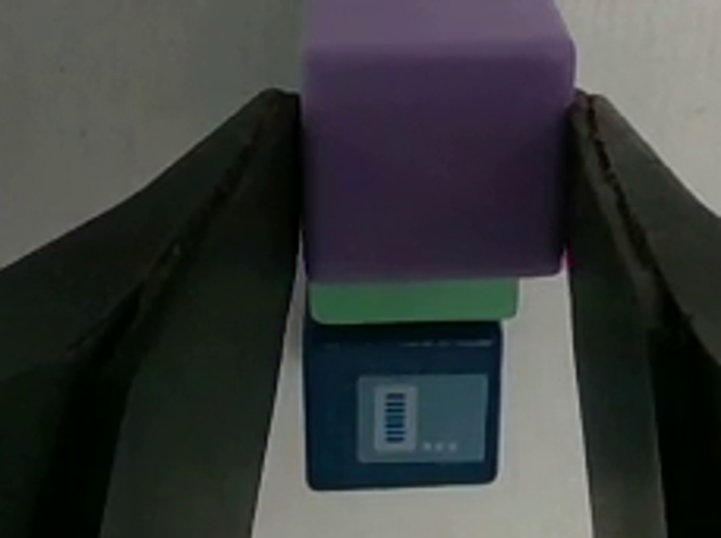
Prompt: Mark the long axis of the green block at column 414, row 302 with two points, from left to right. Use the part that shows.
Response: column 310, row 305 and column 518, row 298

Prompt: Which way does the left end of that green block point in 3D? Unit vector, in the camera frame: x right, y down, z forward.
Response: (-1.00, 0.02, 0.02)

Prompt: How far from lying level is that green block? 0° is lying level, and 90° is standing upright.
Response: 0°.

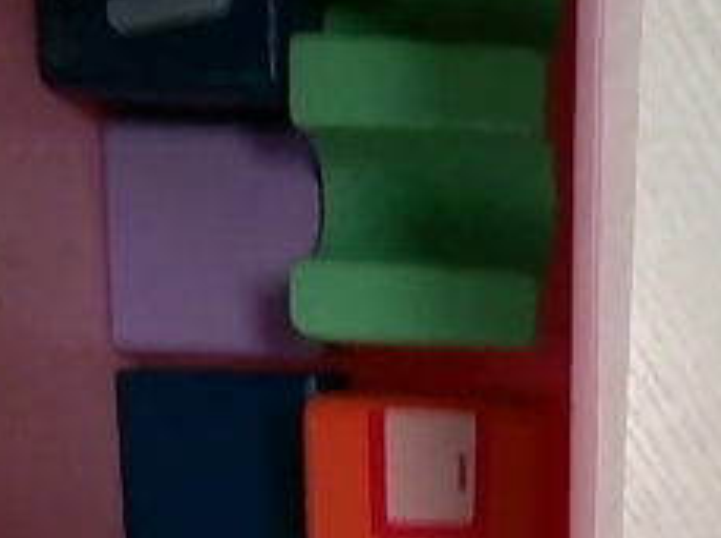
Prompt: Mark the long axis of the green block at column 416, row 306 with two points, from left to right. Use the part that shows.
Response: column 291, row 294 and column 537, row 318

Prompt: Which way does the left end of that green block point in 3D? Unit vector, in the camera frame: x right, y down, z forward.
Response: (-0.97, -0.06, 0.25)

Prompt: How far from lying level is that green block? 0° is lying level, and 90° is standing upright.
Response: 20°.

